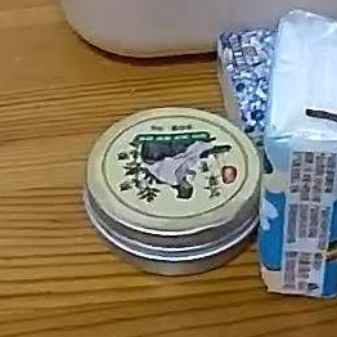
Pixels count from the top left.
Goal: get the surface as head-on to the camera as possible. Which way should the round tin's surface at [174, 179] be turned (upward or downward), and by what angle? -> Turn it downward by 42°
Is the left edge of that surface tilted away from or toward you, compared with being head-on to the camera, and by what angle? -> Away from me by 1°
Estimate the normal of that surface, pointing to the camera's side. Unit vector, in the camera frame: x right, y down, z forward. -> x=-0.02, y=-0.68, z=-0.73
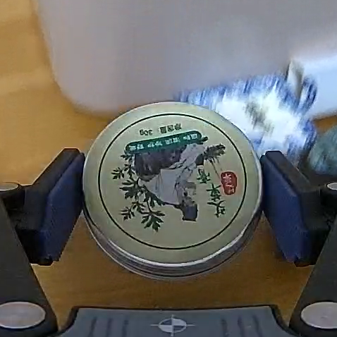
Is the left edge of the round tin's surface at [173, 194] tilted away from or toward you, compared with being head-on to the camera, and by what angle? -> Toward me by 4°
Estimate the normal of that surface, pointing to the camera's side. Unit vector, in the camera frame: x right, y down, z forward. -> x=0.05, y=-0.28, z=-0.96
